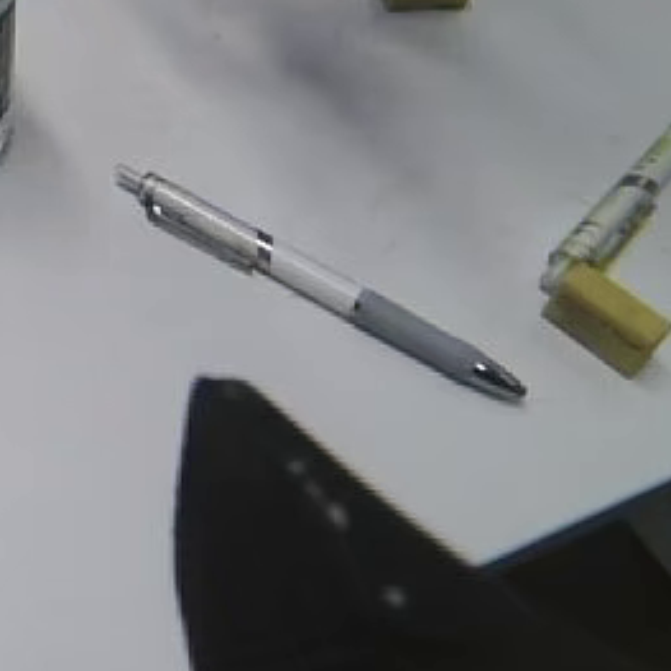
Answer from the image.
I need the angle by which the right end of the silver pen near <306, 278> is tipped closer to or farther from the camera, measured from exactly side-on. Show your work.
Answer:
Ends: right <525, 393>; left <112, 176>
Axis, left to right (right, down, forward): [0.87, 0.48, -0.09]
Result: closer by 8 deg
